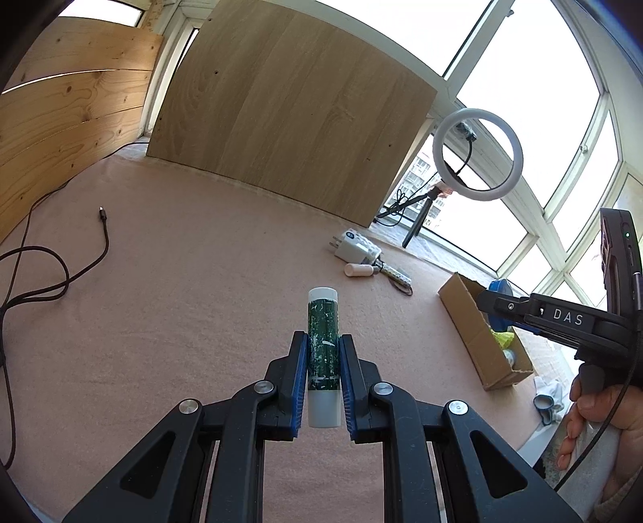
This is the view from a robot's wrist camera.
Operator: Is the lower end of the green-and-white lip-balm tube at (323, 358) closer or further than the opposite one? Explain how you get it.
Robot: Ends: lower (325, 428); upper (321, 287)
Axis, upper to lower (right, down, forward): [0.02, 0.83, -0.56]
Result: Closer.
